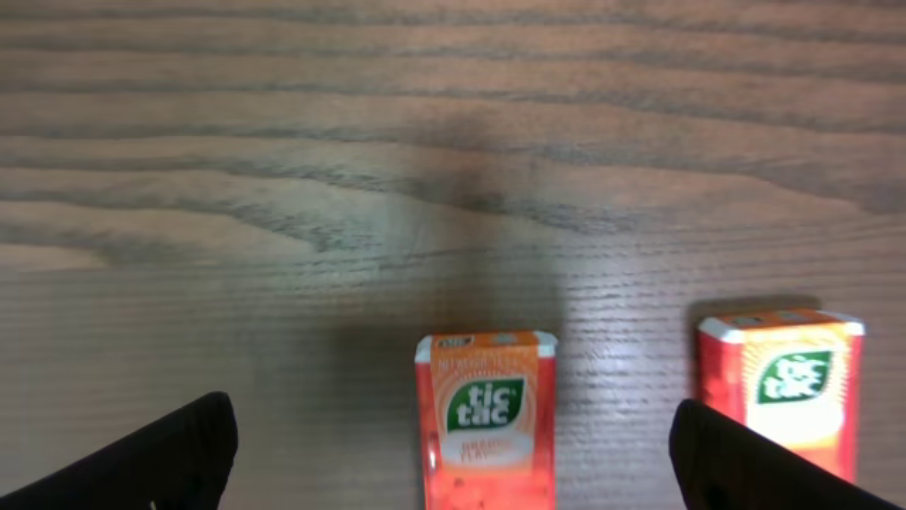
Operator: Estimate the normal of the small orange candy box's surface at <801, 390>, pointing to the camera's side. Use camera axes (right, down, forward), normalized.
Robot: x=-0.01, y=0.11, z=-0.99
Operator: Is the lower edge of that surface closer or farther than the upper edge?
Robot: farther
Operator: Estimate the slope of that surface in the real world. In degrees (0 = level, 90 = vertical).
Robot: 1 degree
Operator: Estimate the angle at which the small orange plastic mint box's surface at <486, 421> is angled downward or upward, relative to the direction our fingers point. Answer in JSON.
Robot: {"direction": "up", "degrees": 20}
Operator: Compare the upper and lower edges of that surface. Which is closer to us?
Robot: the upper edge
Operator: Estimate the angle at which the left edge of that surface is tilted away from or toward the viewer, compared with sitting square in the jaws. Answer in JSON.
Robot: {"direction": "toward", "degrees": 3}
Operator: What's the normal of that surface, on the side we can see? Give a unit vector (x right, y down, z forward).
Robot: x=0.01, y=0.11, z=-0.99
